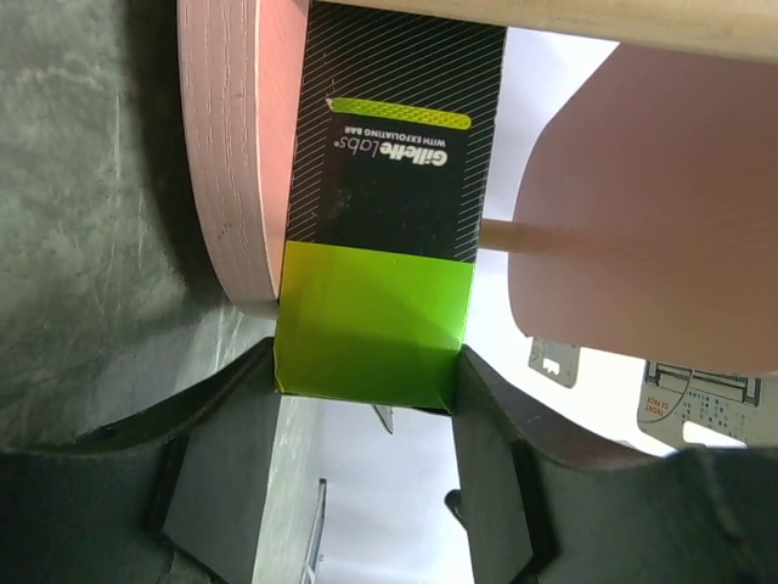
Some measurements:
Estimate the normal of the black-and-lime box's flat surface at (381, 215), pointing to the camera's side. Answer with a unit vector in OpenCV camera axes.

[0.08, 0.10, -0.99]

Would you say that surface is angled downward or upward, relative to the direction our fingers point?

upward

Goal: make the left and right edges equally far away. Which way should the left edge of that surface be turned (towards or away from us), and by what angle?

turn it away from us by 4°

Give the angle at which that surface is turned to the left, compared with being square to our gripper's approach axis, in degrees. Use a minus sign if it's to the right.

-7

